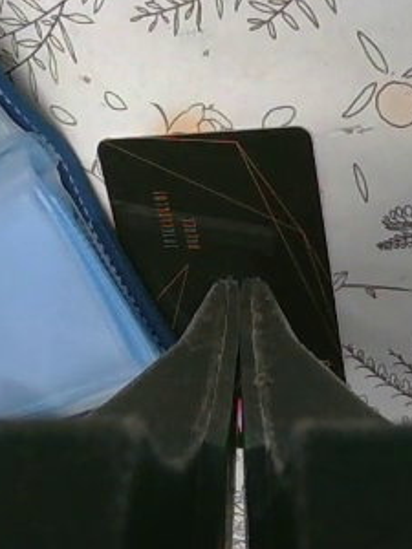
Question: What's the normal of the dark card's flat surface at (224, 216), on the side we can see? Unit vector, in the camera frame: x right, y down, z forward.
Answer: x=-0.42, y=0.44, z=-0.80

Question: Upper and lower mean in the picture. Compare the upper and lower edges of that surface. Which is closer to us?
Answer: The upper edge

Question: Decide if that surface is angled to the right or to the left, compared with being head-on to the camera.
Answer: To the left

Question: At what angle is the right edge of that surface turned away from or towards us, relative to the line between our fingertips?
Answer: 22 deg towards us

